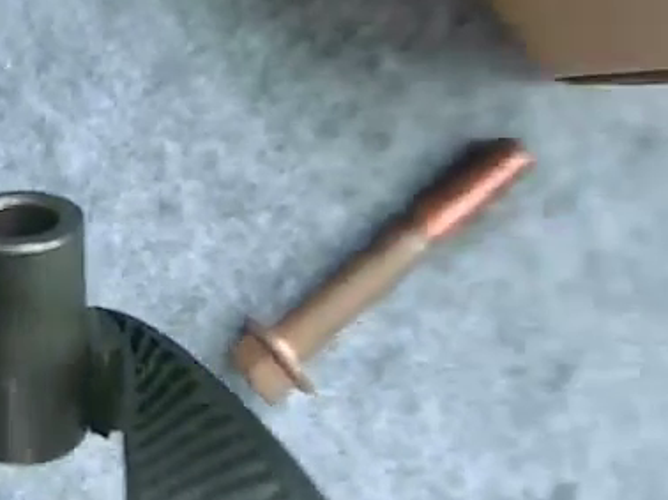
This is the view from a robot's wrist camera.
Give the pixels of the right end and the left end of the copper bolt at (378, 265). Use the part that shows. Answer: (518, 142) and (247, 381)
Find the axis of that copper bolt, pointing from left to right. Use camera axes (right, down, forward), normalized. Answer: [0.73, -0.68, 0.11]
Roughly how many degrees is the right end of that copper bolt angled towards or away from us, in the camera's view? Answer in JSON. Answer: {"direction": "away", "degrees": 8}
